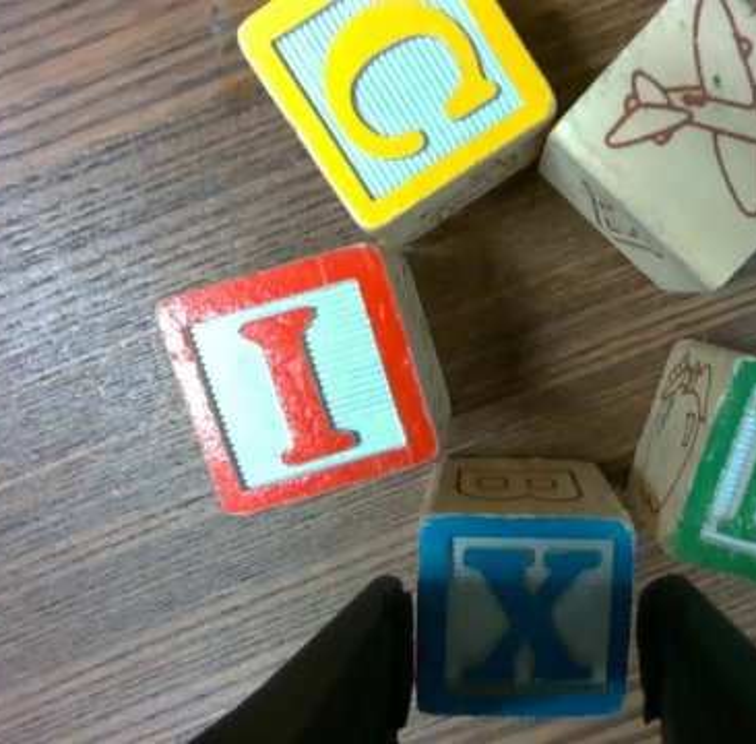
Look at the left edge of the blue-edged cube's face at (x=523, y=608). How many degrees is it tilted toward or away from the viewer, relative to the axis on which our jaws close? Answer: Toward by 4 degrees
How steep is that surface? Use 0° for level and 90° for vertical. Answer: 2 degrees
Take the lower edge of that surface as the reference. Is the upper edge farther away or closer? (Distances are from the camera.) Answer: Closer
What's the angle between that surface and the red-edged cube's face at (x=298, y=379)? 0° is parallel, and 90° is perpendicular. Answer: 3 degrees
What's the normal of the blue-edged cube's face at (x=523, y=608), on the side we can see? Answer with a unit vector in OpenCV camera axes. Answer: (-0.15, 0.08, -0.98)
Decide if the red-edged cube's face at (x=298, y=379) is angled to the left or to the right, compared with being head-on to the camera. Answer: Left
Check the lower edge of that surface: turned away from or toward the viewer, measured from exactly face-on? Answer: Away
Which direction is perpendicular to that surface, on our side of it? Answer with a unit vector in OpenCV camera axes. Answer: (-0.16, 0.14, -0.98)
